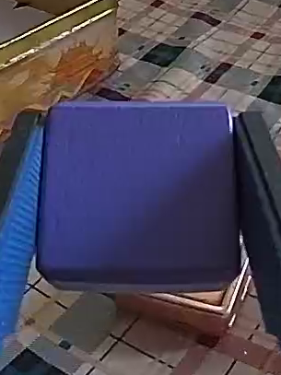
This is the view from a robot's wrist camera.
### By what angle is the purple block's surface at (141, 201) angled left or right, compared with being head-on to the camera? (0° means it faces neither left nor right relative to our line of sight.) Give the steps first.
Normal (right, down, forward): x=-0.02, y=-0.28, z=-0.96
Result: left by 1 degree

